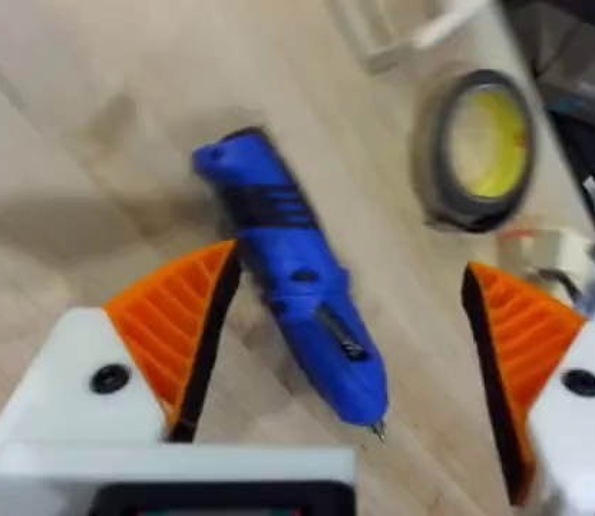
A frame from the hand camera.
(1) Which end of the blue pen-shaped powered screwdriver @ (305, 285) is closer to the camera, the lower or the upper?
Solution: upper
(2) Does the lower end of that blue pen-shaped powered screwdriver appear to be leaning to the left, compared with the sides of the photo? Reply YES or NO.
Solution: NO
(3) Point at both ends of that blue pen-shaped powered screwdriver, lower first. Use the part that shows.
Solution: (380, 440) and (232, 133)
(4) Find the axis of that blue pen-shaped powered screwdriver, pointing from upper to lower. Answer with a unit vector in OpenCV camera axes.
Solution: (0.42, 0.88, 0.24)
